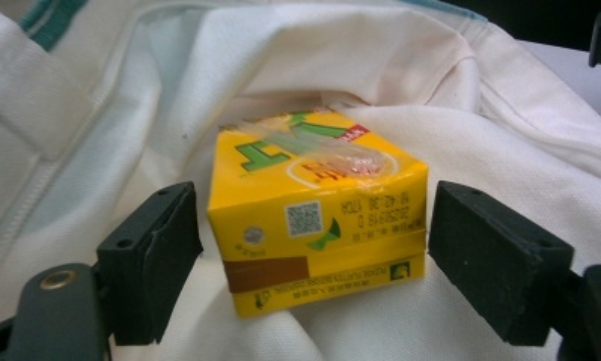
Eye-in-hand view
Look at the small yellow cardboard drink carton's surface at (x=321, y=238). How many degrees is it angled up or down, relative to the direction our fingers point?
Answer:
down by 1 deg
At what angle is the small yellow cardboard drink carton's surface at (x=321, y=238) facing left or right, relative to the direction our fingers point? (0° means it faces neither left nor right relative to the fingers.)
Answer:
right by 8 deg
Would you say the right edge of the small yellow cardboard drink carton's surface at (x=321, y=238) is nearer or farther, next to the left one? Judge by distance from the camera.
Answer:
farther
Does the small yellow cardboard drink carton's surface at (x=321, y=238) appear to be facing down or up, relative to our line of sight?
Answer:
down
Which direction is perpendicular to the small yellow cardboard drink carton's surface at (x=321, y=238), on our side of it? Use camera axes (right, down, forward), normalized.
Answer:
x=0.19, y=0.31, z=-0.93
